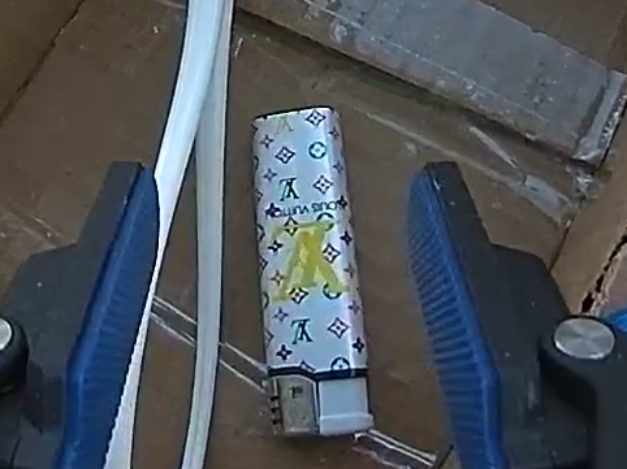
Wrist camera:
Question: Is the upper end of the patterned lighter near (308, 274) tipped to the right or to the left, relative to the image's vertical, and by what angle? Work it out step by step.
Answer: Ends: upper (292, 109); lower (324, 437)
Result: 6° left.

